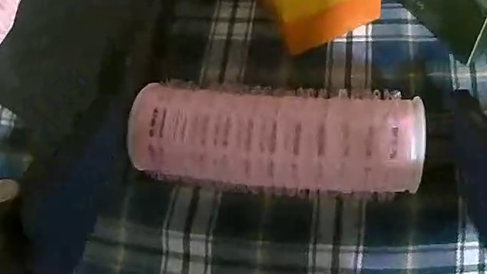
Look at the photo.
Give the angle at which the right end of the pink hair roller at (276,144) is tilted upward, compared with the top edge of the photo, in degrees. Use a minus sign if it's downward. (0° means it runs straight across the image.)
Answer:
-3
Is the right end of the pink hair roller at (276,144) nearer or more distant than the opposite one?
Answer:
nearer
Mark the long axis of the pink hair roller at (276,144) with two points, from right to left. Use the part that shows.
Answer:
(426,146) and (127,130)
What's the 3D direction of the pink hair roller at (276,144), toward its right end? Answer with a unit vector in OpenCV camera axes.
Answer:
[0.98, 0.07, -0.21]
